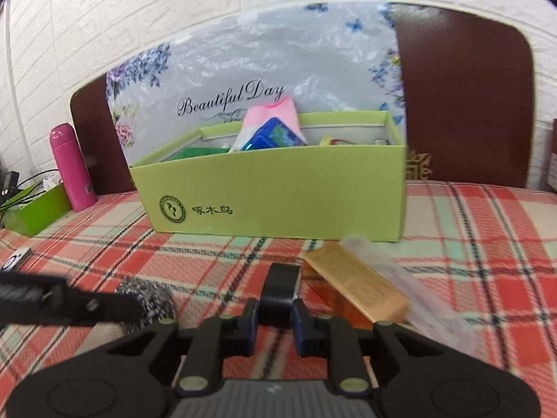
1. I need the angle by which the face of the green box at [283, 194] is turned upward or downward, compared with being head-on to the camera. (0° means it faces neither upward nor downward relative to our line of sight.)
30° downward
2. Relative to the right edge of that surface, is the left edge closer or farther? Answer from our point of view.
farther
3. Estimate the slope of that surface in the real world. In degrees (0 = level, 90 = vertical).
89°
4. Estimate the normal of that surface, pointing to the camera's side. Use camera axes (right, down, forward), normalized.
(-0.28, 0.52, -0.81)
